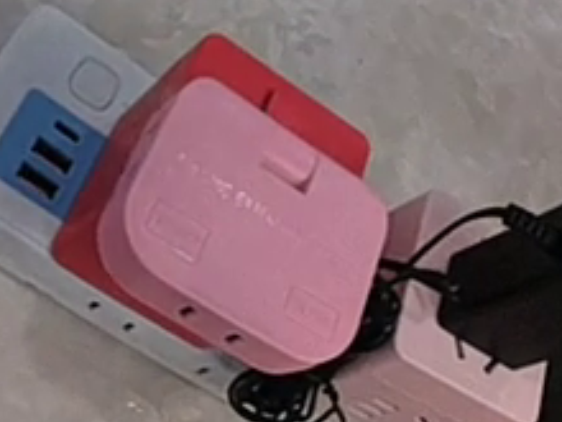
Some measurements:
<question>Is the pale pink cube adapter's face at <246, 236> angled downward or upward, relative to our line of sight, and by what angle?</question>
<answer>19° up.</answer>
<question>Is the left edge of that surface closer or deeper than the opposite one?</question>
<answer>Closer.</answer>
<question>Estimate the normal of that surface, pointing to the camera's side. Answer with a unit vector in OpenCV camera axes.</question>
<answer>[0.54, -0.31, -0.78]</answer>
